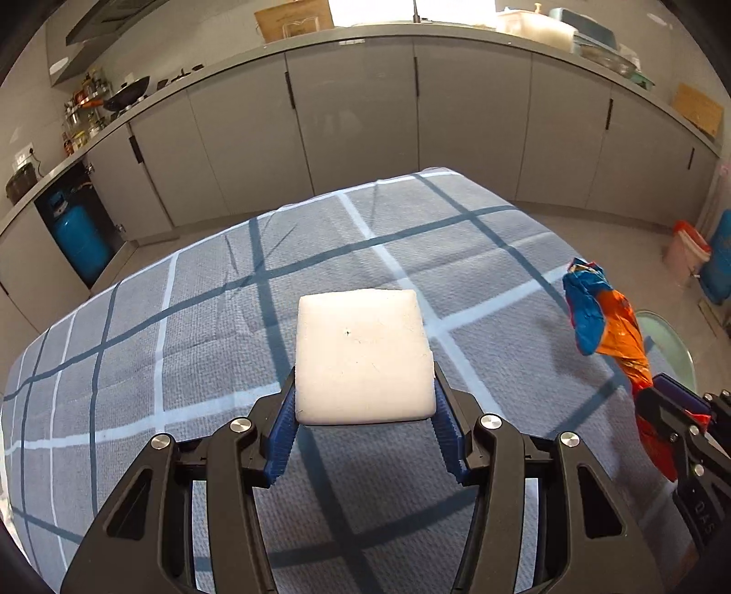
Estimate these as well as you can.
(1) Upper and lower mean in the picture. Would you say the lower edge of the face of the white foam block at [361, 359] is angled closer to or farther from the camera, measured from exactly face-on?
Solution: Closer
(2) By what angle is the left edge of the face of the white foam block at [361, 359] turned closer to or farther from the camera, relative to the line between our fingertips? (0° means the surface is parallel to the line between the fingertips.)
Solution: 2° farther
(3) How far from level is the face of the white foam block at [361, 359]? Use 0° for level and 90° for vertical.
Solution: 7°
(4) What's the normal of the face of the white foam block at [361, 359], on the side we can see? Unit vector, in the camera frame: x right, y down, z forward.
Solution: (0.00, -0.57, -0.82)
